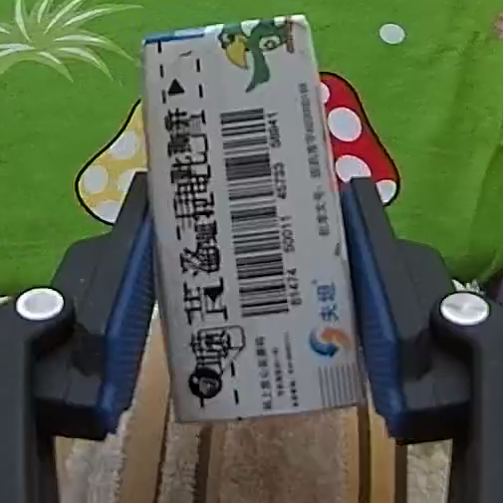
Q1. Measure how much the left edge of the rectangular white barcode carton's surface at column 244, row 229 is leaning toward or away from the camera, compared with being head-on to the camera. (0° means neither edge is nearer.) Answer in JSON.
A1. {"direction": "away", "degrees": 6}

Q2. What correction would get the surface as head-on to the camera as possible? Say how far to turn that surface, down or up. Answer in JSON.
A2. {"turn": "down", "degrees": 6}

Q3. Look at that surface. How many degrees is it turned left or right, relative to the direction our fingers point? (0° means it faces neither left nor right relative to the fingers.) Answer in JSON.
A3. {"direction": "left", "degrees": 6}

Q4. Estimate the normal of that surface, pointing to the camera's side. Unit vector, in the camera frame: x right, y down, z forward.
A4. x=-0.09, y=-0.07, z=-0.99

